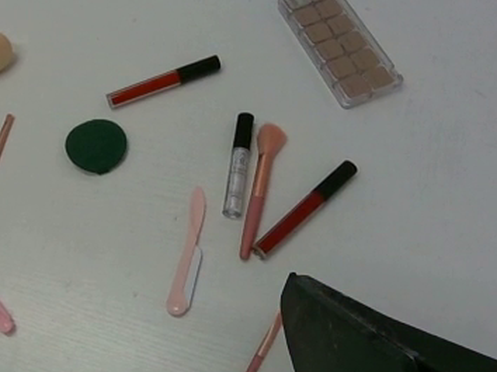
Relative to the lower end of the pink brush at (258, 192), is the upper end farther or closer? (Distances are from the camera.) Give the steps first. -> Ends: upper (273, 124); lower (243, 259)
Axis, lower to upper (right, down, forward): (0.19, -0.88, 0.43)
Result: farther
